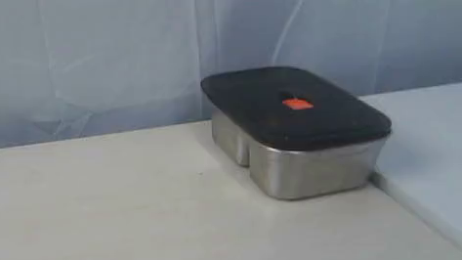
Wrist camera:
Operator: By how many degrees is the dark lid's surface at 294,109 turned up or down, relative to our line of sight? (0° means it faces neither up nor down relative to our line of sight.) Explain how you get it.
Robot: Normal (right, down, forward): (0.01, -0.92, -0.39)
Result: Up by 69 deg
